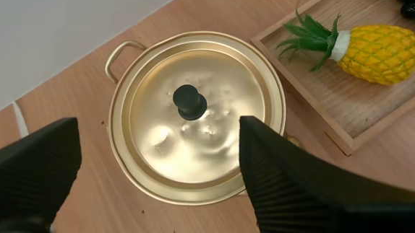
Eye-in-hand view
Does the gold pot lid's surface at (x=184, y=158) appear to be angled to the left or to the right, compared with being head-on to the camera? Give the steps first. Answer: Normal (right, down, forward): [-0.19, -0.30, -0.93]
Result: Left.
